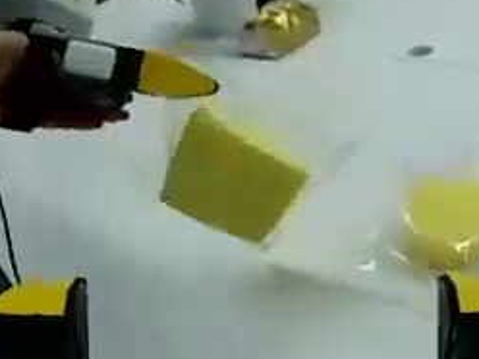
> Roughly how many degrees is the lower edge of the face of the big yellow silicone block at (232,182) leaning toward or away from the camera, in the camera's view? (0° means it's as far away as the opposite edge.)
27 deg away.
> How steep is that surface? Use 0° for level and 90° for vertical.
77 deg.
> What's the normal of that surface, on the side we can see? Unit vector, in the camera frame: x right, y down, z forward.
[-0.11, 0.45, -0.89]
